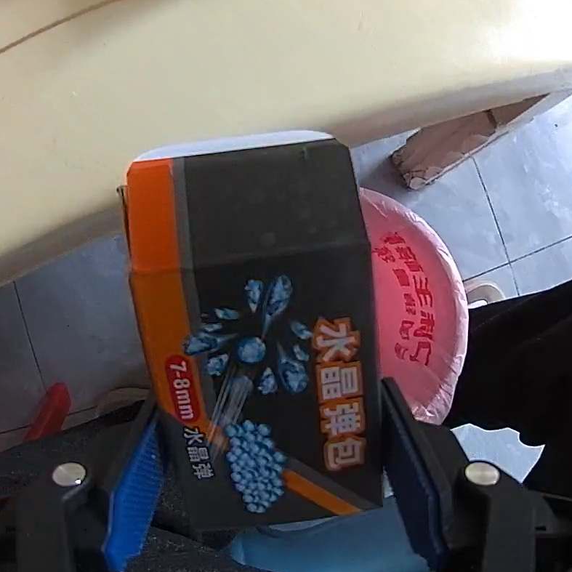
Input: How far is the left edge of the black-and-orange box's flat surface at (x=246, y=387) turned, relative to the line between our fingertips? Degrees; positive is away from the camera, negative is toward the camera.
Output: -4
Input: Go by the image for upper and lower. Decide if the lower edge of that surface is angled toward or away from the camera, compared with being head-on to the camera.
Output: away
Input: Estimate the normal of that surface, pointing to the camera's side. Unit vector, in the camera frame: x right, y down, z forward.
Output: x=0.10, y=0.19, z=-0.98
